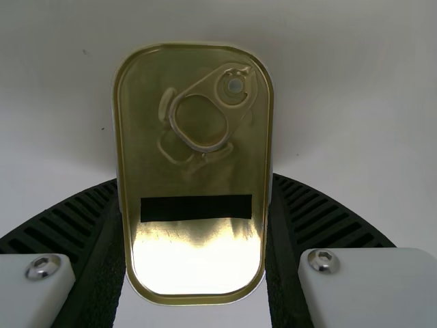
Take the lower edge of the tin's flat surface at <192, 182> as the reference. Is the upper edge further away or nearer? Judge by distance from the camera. Nearer.
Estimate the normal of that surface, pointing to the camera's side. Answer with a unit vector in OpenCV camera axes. (0.07, 0.16, -0.98)
